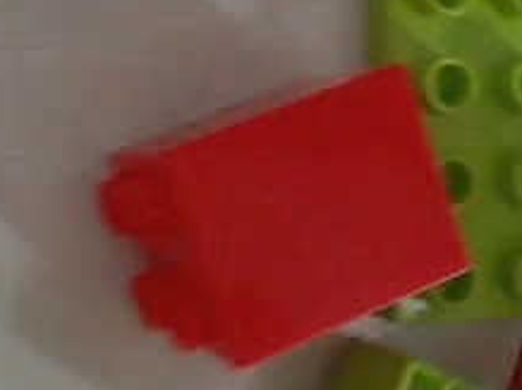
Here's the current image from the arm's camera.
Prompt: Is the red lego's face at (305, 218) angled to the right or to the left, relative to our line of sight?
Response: right

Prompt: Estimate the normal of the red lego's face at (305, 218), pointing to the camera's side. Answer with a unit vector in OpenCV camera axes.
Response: x=0.37, y=0.04, z=-0.93

